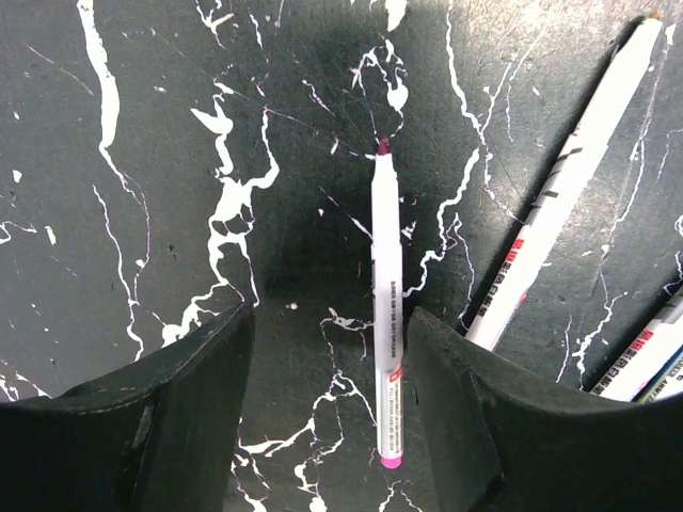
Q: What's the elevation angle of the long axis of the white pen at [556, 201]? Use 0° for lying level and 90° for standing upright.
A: 3°
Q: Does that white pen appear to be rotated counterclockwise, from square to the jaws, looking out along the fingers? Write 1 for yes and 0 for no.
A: 0
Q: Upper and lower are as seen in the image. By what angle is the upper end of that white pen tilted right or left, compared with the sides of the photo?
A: 28° right
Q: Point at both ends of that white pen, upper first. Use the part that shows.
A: [655, 15] and [479, 345]
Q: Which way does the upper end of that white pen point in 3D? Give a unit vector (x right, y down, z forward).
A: x=0.29, y=-0.87, z=-0.39
